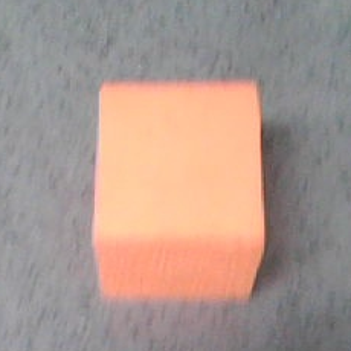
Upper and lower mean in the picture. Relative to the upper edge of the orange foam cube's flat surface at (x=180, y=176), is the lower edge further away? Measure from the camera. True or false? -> false
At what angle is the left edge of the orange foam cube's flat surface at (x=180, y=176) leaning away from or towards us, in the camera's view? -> towards by 3 degrees
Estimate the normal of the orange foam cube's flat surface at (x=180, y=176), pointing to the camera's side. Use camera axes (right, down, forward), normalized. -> (0.04, -0.46, -0.89)
